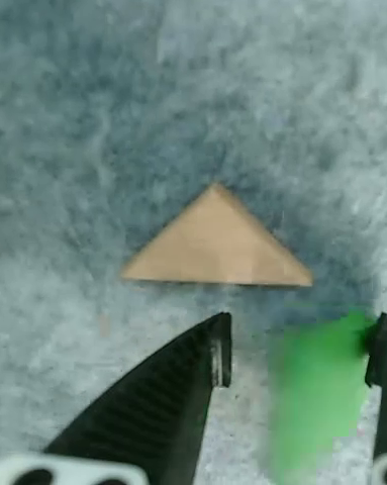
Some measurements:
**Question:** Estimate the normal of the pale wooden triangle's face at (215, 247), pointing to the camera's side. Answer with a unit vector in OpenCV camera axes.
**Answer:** [-0.15, 0.42, -0.89]

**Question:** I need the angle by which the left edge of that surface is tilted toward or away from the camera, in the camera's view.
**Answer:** 7° away from the camera

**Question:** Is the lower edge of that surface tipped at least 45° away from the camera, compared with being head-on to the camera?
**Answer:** no

